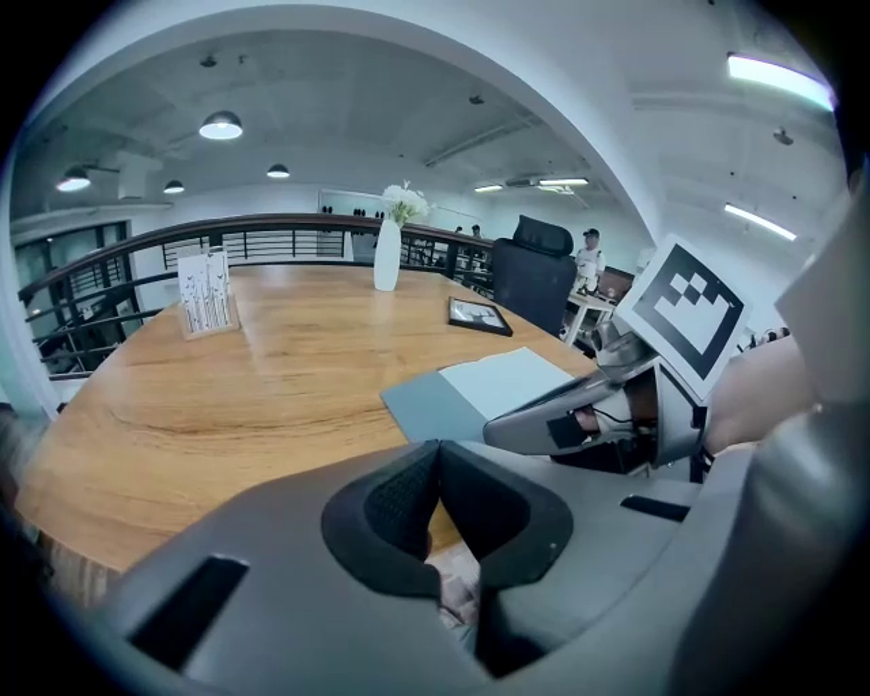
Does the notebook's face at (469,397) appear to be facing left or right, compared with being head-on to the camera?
Right
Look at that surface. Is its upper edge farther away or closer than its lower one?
Farther away
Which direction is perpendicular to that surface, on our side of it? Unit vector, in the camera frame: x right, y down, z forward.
(0.16, -0.86, -0.49)
